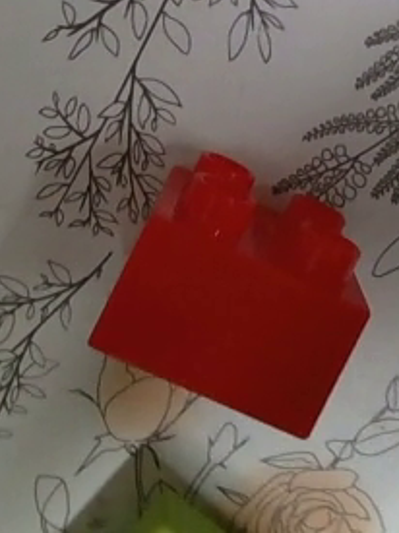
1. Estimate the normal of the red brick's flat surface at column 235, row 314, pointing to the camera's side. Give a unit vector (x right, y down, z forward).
(-0.05, 0.35, -0.93)
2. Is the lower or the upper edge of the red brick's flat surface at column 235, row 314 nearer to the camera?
Upper.
